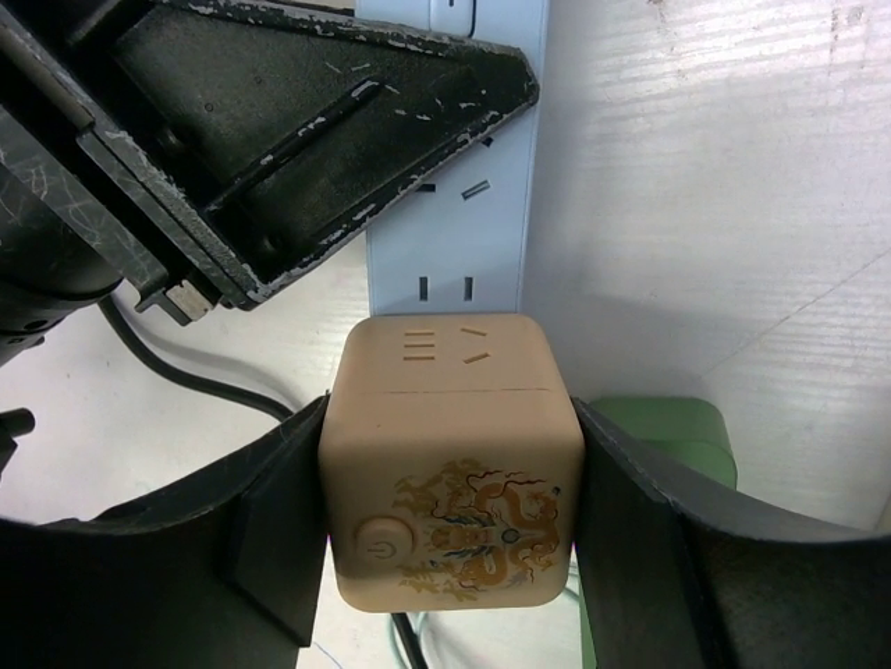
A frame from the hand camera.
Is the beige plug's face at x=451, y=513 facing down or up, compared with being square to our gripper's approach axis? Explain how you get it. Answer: Normal (right, down, forward): x=0.02, y=0.36, z=-0.93
Fingers: x=0.01, y=-0.76, z=0.65
Result: up
